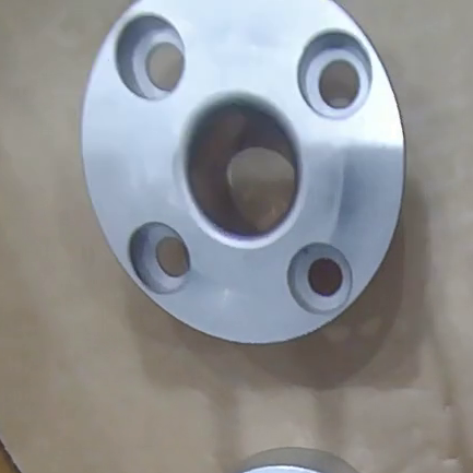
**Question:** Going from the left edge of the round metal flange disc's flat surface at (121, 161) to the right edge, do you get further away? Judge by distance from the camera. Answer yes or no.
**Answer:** No

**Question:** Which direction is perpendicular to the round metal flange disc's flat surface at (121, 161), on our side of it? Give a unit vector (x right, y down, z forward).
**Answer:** [-0.33, 0.00, -0.94]

